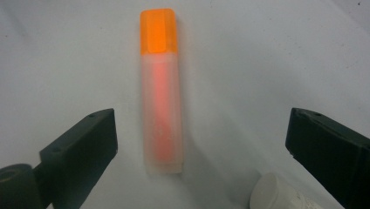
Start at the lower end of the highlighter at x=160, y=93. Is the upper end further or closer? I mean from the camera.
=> Further.
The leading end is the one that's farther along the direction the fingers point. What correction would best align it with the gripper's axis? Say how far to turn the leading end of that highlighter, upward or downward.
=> Turn it 67 deg downward.
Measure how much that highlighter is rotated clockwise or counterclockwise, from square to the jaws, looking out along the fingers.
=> 5 deg counterclockwise.
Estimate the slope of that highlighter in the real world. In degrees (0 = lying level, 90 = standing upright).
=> 3 deg.
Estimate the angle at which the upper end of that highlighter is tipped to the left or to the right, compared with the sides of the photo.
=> 3 deg to the left.
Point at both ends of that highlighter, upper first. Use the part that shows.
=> x=156, y=9 and x=164, y=174
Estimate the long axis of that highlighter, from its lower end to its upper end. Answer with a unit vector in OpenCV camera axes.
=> (-0.07, -0.99, 0.11)
